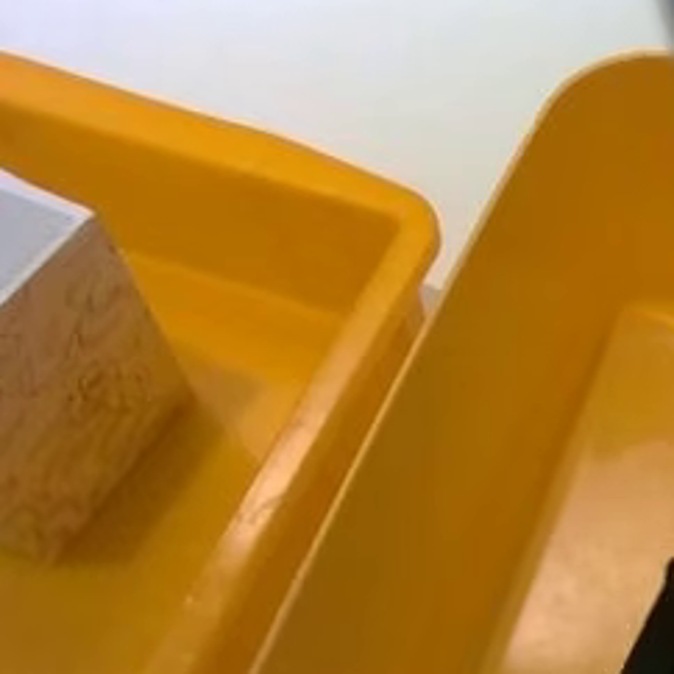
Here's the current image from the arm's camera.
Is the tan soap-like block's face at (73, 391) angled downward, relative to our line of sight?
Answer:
Yes
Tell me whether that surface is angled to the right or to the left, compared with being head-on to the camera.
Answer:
Right
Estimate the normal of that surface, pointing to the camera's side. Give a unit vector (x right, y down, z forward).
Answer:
(0.81, 0.46, -0.36)
